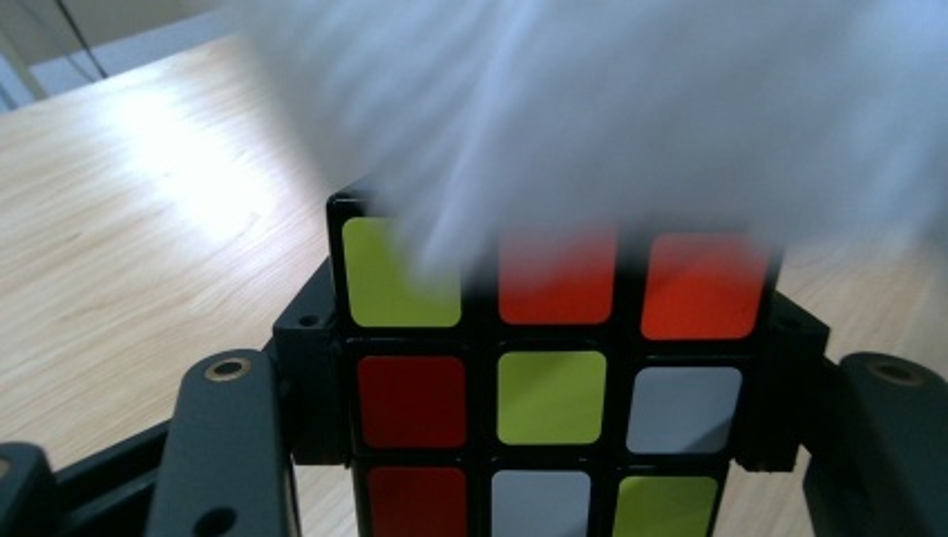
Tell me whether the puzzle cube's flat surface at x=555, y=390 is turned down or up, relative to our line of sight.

Down

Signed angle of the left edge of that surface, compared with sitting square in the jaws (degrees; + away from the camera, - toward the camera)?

4

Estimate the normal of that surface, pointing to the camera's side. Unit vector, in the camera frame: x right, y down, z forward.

[-0.06, 0.24, -0.97]

